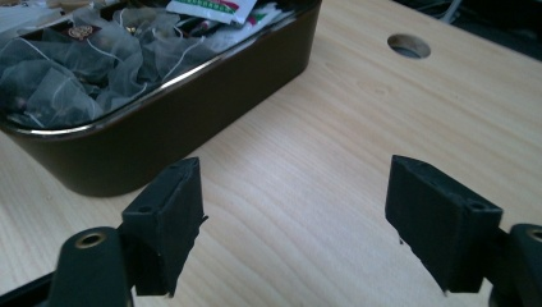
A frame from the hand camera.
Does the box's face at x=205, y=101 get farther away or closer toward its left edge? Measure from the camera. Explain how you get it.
Normal (right, down, forward): [0.74, 0.57, -0.35]
Result: Closer.

